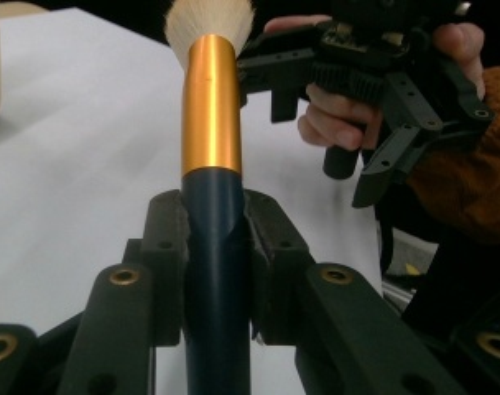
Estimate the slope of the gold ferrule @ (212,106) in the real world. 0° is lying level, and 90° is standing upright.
27°
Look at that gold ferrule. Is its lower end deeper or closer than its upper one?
Closer
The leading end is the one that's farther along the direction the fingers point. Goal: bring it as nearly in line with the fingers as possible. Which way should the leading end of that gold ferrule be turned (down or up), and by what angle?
Turn it 48° down
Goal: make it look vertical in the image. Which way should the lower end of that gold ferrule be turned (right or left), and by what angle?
Turn it 1° right
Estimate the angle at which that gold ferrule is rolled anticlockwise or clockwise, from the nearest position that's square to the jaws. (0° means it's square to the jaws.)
5° clockwise
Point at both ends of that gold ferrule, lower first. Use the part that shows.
(210,173) and (213,34)
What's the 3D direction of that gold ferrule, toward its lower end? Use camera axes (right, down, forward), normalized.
(0.02, 0.91, -0.41)
